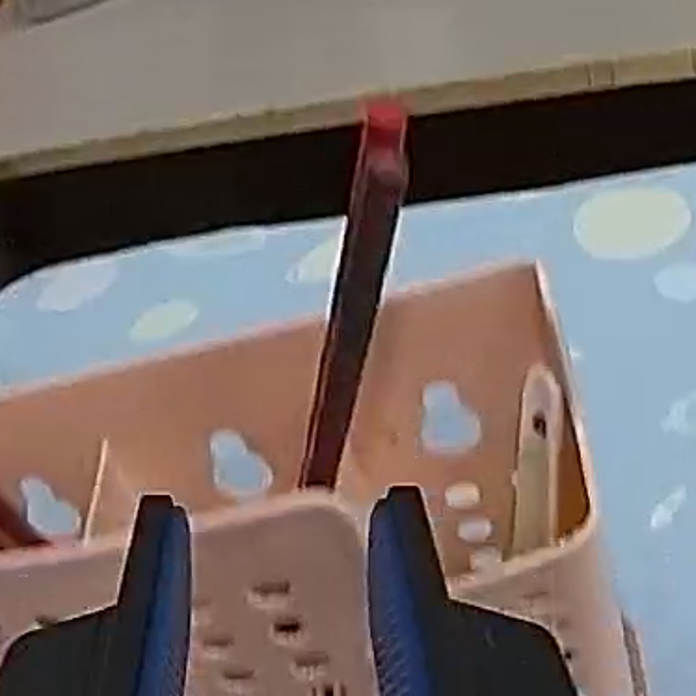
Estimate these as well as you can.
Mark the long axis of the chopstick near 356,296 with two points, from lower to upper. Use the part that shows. 315,491 and 396,101
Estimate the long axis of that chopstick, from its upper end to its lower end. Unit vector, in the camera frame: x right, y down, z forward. (-0.16, 0.76, 0.63)
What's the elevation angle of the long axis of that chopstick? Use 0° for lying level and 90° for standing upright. 63 degrees
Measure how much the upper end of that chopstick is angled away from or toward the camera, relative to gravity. 7 degrees toward the camera
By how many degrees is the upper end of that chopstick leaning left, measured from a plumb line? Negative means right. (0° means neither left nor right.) -26
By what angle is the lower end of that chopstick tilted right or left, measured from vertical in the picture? 12 degrees left
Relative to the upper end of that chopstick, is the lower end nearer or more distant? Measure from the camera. more distant
